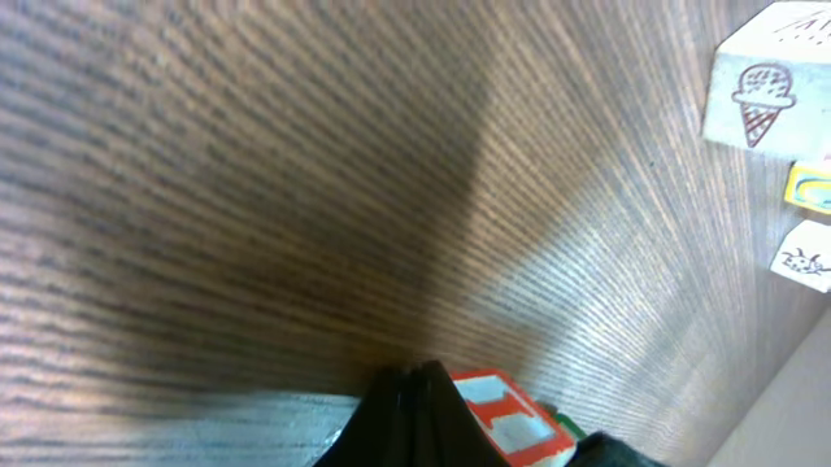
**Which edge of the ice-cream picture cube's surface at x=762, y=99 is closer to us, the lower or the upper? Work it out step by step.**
Normal (right, down, forward): [-0.78, 0.59, -0.19]
Result: the upper edge

